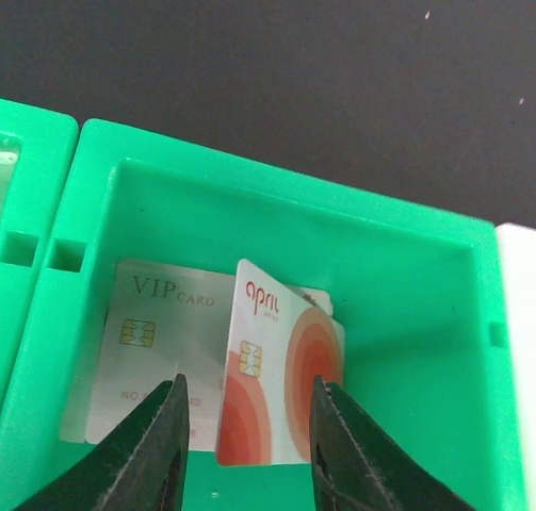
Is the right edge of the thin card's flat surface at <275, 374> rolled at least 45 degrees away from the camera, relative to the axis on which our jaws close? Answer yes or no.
yes
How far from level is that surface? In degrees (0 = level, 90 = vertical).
41 degrees
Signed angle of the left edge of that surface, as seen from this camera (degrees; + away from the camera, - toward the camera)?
-61
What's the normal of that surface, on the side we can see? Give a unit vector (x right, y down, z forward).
(0.86, -0.12, -0.49)
